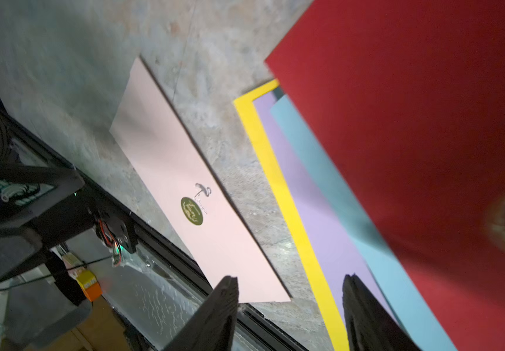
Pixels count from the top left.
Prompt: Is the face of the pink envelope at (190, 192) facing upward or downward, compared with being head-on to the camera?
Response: Down.

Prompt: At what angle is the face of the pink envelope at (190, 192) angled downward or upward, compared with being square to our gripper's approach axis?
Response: Down by 1 degree.

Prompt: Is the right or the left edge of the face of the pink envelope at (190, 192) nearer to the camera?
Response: Right.

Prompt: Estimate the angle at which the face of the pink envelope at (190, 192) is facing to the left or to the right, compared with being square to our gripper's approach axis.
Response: Left by 24 degrees.

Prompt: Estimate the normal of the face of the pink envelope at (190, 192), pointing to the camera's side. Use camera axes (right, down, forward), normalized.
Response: x=-0.55, y=0.42, z=-0.72

